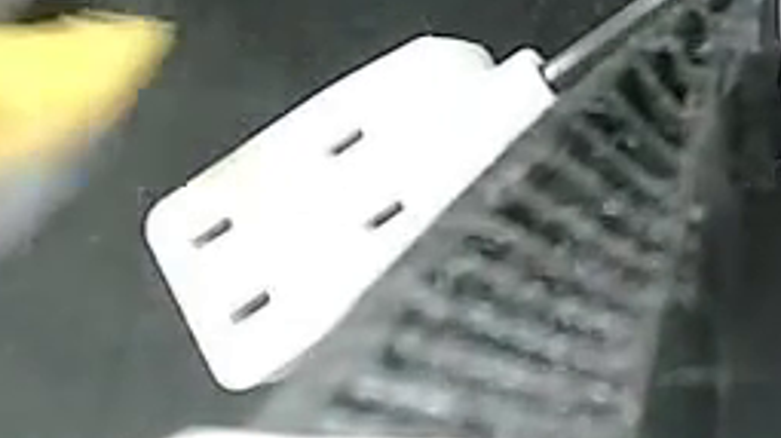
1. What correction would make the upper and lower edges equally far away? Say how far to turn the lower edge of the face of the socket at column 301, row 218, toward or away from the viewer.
turn it away from the viewer by 3°
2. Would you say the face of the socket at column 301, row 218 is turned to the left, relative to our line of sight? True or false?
true
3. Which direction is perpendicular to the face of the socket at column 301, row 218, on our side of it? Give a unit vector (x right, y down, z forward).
[-0.54, -0.04, -0.84]
